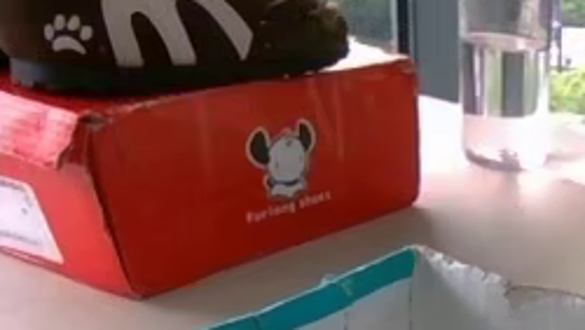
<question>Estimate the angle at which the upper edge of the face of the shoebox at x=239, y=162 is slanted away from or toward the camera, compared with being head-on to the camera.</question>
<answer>Toward the camera by 8 deg.</answer>
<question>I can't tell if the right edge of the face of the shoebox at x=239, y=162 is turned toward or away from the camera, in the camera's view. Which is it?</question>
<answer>Away from the camera.</answer>
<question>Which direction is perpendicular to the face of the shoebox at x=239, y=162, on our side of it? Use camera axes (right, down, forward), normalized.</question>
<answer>x=0.69, y=0.11, z=-0.72</answer>
